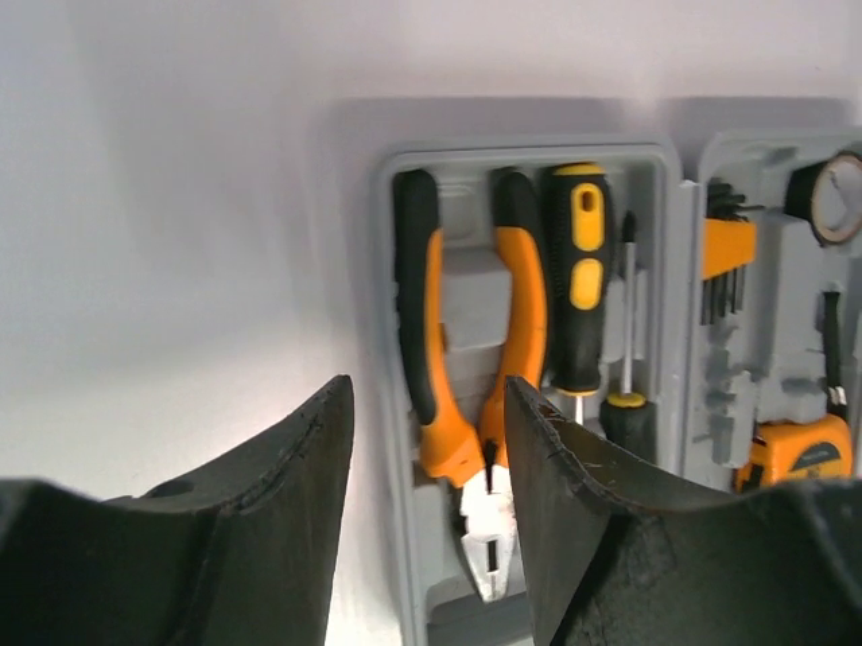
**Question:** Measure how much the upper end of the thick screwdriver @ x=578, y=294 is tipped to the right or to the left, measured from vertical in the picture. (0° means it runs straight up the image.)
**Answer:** right by 2 degrees

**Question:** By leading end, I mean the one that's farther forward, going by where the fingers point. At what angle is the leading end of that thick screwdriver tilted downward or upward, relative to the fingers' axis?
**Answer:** up by 56 degrees

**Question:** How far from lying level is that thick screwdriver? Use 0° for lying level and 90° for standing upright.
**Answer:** 3 degrees

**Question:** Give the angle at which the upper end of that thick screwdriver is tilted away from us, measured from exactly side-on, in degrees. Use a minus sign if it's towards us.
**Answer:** -14

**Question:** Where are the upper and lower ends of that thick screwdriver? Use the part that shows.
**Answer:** x=583, y=163 and x=573, y=422

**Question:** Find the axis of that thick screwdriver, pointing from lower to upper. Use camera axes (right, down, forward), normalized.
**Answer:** (-0.04, -0.96, -0.28)

